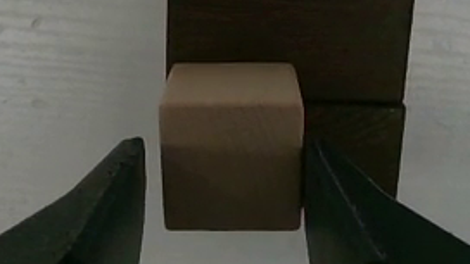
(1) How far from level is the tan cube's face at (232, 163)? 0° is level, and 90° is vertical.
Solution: 4 degrees.
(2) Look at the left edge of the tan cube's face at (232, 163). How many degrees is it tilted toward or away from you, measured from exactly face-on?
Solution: 3 degrees toward.
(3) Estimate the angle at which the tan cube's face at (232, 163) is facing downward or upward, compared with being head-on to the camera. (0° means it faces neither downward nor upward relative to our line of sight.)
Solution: 24 degrees down.
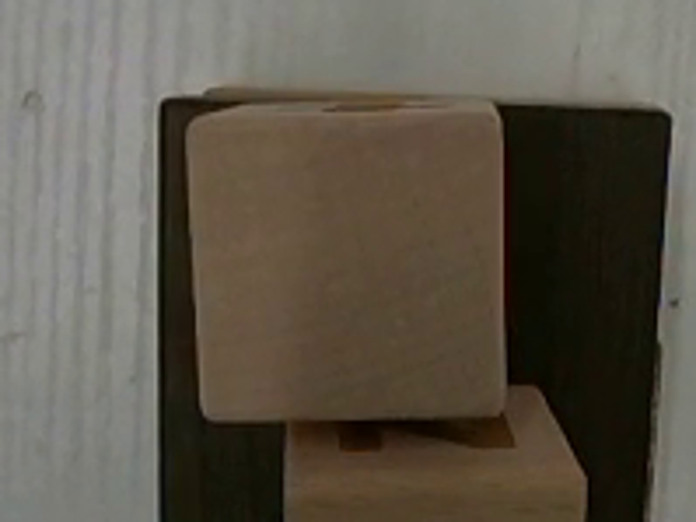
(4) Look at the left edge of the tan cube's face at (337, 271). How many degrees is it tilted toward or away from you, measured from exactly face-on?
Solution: 5 degrees away.
